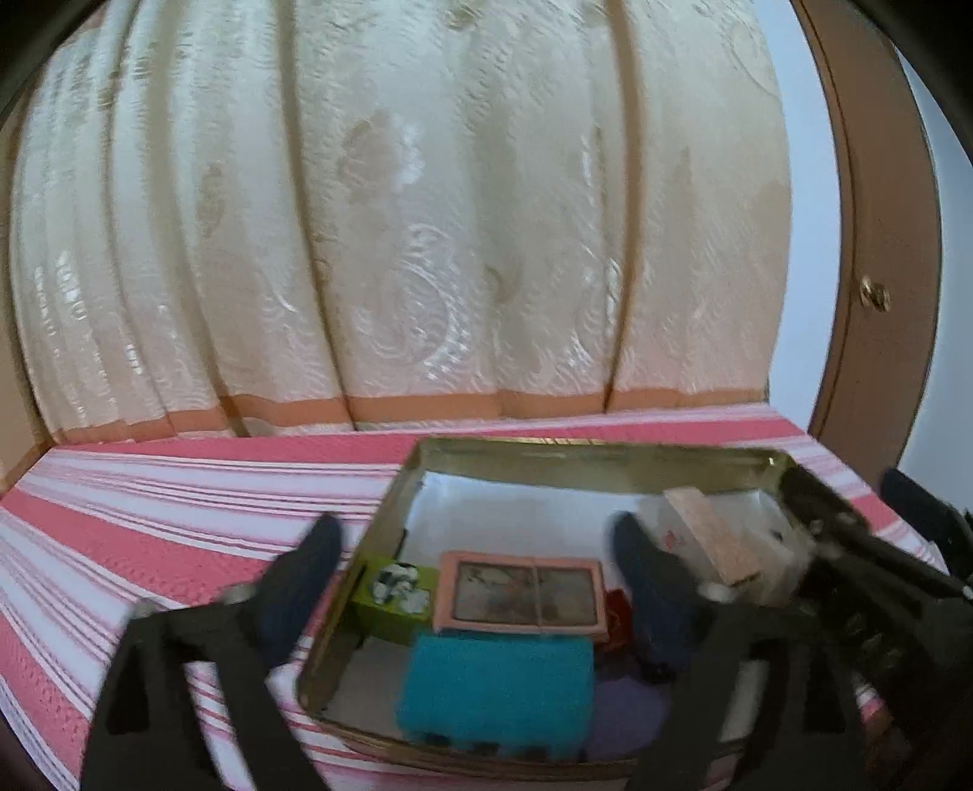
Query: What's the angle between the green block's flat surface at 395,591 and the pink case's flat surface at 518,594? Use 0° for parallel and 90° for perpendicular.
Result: 10°
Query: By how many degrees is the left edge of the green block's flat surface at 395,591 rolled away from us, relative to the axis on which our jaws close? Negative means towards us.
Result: 1
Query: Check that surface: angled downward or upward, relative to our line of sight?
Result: Up
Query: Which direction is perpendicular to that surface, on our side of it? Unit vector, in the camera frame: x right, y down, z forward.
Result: (0.00, -0.91, -0.42)
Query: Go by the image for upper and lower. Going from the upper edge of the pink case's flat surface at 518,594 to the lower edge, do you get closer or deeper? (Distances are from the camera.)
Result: Closer
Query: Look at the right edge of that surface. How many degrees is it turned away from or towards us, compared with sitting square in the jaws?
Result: Away by 3°
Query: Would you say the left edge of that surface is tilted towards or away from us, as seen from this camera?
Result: Towards
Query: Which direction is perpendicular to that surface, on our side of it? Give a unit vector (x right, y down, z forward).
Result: (0.08, -0.83, -0.55)
